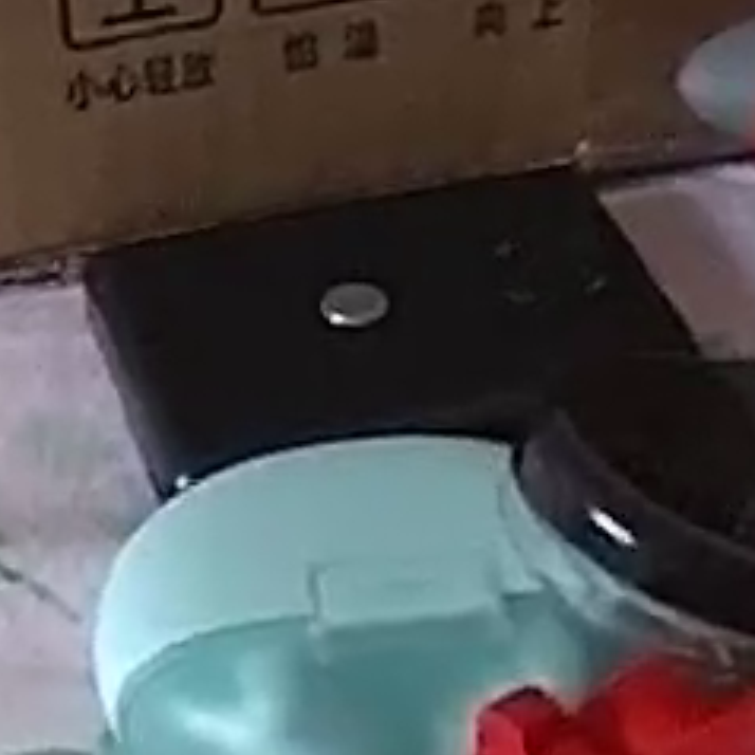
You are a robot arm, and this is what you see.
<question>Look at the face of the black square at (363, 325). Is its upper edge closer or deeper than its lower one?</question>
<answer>deeper</answer>
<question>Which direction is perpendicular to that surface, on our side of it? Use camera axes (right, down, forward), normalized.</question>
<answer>x=-0.01, y=-0.78, z=-0.62</answer>
